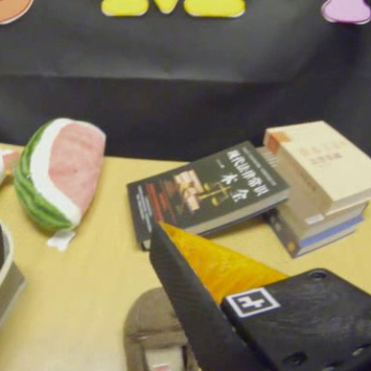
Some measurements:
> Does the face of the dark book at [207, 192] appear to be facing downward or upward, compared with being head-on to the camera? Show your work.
Normal (right, down, forward): x=-0.20, y=-0.64, z=-0.74
Result: upward
